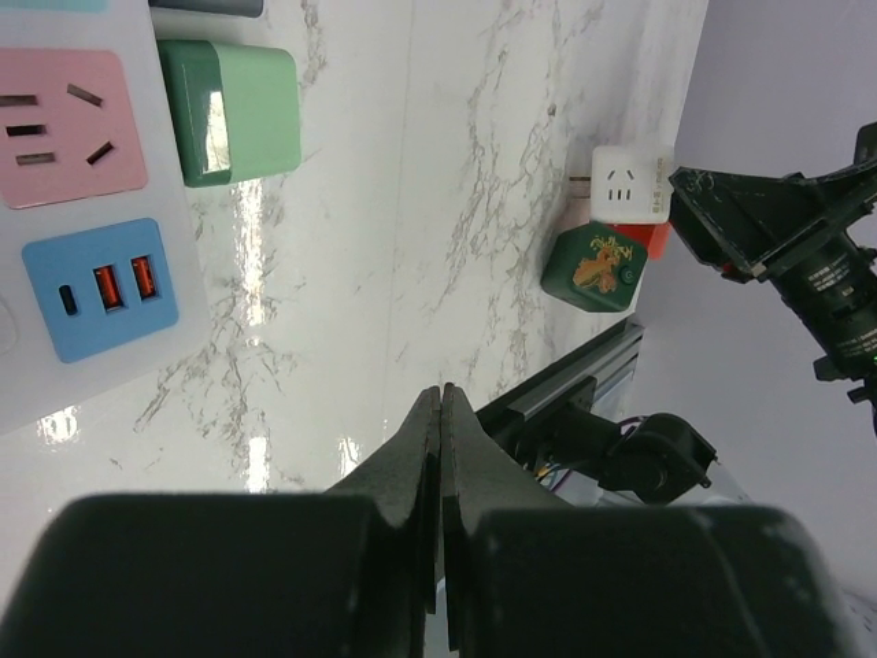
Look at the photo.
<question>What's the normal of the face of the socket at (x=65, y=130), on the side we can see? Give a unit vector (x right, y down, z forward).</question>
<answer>x=0.79, y=0.28, z=-0.54</answer>
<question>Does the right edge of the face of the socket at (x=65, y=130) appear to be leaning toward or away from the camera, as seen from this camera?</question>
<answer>Away.</answer>
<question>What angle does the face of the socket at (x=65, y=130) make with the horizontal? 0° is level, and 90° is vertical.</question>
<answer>1 deg.</answer>
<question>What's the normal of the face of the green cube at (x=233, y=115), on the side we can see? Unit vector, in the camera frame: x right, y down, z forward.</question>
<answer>x=0.83, y=0.29, z=-0.48</answer>
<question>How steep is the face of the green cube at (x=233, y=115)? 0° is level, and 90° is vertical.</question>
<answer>4 deg.</answer>
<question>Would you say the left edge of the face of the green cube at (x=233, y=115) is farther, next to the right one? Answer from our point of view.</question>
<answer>No.</answer>
